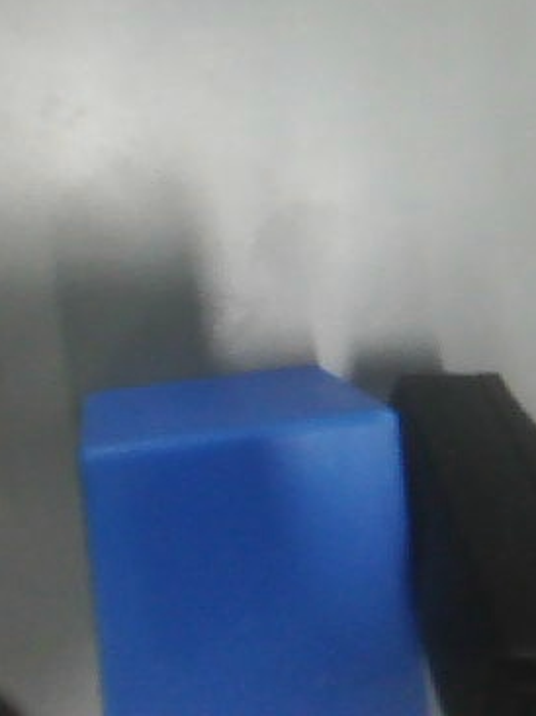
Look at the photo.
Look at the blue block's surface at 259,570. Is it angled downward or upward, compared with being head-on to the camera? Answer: downward
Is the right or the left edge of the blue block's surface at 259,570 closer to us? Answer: the left edge
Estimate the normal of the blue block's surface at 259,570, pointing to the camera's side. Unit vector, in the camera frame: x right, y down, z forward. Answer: x=0.20, y=0.08, z=-0.98
